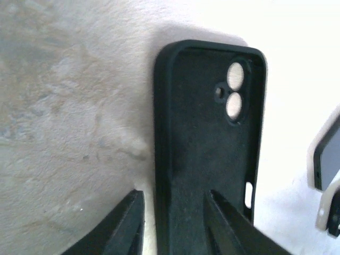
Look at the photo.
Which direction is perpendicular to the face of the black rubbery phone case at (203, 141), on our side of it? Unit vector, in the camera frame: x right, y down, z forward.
(0.60, 0.17, -0.78)
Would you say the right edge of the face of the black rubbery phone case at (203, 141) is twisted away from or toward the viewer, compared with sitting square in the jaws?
Away
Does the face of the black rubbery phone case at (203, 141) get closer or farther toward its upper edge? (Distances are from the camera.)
Closer
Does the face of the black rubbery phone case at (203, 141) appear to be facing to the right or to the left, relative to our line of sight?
Right
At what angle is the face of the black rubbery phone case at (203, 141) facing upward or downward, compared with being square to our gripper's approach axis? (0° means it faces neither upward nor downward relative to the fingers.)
Up by 12 degrees
